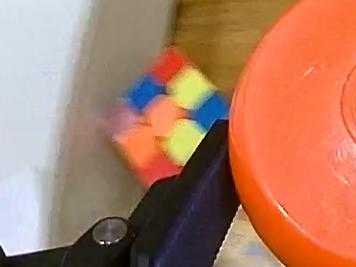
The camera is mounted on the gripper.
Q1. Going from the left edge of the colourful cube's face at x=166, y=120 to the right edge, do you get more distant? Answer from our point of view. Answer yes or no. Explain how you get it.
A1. Normal (right, down, forward): [-0.48, -0.35, -0.81]
Result: no

